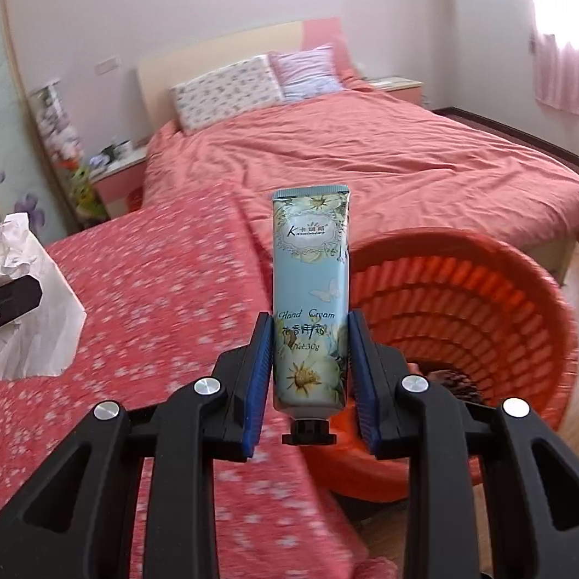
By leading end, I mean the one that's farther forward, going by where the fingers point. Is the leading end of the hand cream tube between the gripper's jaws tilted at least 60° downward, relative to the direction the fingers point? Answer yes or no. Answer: no
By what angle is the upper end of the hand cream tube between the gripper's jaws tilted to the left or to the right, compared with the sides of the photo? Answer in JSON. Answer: {"direction": "none", "degrees": 0}
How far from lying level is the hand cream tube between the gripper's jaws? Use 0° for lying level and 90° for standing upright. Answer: 22°
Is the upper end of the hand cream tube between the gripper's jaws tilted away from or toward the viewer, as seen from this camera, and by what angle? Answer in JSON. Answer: {"direction": "away", "degrees": 21}
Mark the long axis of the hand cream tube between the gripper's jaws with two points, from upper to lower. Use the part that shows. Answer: x=311, y=184 and x=309, y=444
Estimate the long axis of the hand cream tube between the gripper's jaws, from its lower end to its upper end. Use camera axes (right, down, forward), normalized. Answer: x=0.03, y=-0.92, z=0.39
